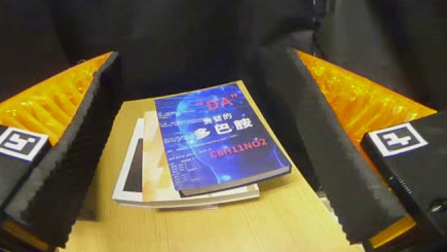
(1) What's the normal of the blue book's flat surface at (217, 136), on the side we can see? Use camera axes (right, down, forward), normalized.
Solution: (-0.19, -0.62, -0.76)
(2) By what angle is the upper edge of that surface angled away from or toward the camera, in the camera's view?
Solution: 37 degrees away from the camera
